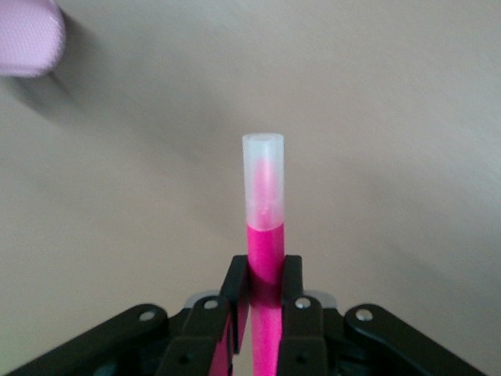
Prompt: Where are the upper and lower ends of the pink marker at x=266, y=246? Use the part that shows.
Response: x=265, y=134 and x=267, y=375

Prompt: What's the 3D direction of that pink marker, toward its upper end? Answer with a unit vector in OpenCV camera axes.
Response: (-0.02, -0.95, -0.31)

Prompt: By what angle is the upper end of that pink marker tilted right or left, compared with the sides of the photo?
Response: 0°

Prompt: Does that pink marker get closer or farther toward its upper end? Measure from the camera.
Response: closer

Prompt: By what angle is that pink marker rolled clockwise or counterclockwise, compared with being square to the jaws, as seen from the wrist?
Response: clockwise by 2°

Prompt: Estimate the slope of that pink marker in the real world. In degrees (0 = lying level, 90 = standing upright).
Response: 1°

